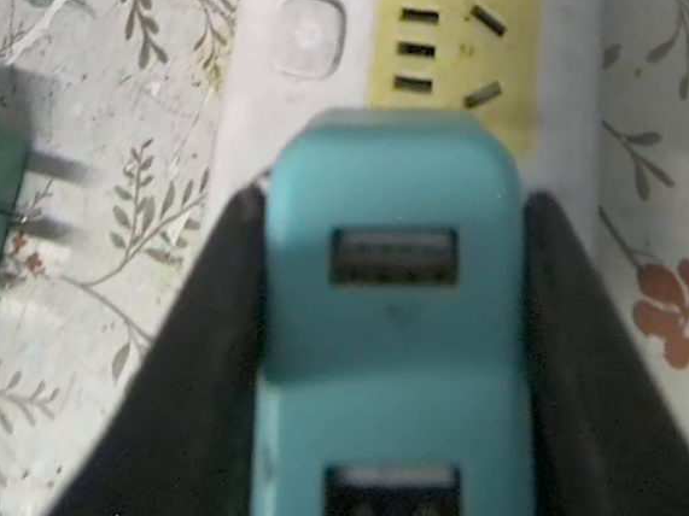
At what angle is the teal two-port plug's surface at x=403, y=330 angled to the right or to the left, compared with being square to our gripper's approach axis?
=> 4 deg left.
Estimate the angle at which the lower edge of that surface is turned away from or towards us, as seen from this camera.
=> 21 deg away.
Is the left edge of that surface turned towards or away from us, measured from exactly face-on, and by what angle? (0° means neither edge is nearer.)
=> 2 deg away.
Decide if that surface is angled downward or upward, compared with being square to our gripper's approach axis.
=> Up.
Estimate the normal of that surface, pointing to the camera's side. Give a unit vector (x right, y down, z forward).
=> (-0.10, 0.30, -0.95)
